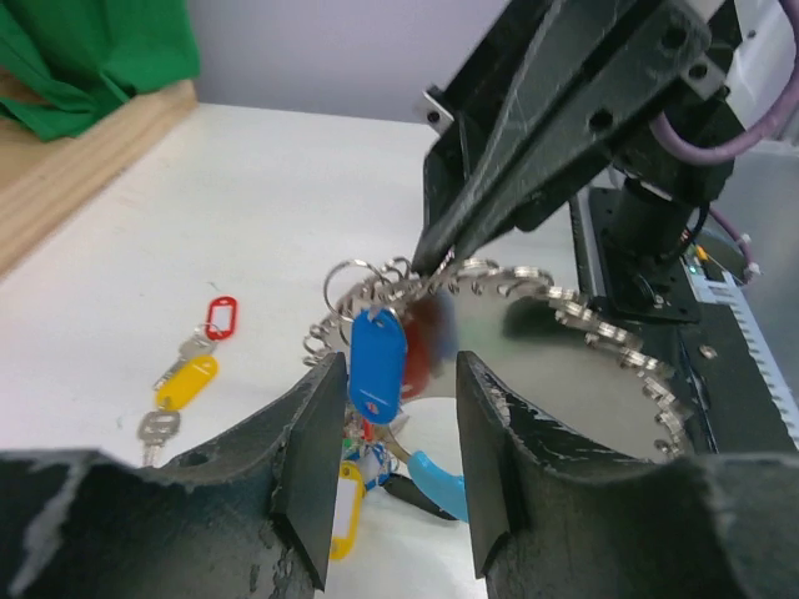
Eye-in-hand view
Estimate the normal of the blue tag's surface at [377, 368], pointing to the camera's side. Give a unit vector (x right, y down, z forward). [-0.32, 0.24, -0.92]
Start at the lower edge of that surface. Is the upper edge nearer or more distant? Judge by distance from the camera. nearer
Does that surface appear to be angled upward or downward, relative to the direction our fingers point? up
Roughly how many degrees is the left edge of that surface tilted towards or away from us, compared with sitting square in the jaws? 18 deg away
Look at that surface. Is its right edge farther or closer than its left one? closer
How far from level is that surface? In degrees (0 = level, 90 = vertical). 64 deg
